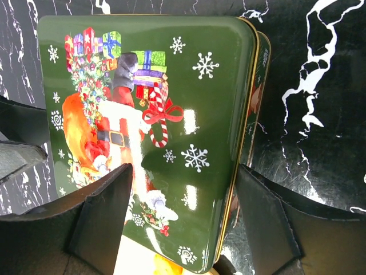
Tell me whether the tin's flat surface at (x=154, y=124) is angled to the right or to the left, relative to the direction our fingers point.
To the left.
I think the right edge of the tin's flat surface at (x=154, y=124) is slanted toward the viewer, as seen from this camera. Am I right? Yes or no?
Yes.
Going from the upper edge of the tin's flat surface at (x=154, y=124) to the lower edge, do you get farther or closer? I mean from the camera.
Farther.
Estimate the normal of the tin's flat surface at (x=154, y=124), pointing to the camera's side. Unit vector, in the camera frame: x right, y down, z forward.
(-0.49, 0.23, -0.84)
